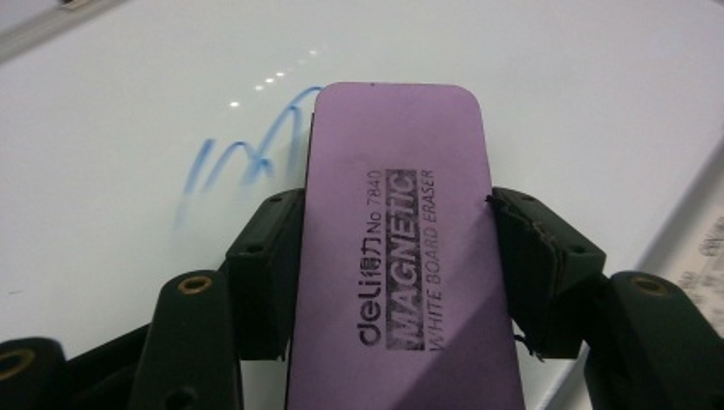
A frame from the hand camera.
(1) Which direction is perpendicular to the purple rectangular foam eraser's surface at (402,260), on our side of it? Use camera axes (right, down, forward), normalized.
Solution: x=0.02, y=-0.42, z=-0.91
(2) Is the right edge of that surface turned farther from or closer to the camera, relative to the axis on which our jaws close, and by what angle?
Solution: 1 degree farther
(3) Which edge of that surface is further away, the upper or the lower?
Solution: upper
